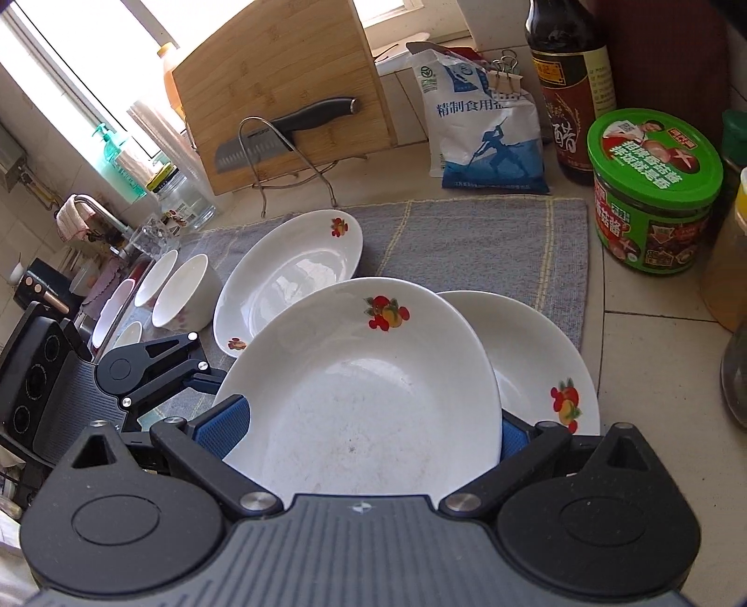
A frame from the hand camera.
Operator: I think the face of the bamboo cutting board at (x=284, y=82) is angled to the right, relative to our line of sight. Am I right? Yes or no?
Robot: no
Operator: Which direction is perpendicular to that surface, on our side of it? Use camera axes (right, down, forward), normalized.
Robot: x=-0.50, y=0.53, z=-0.69
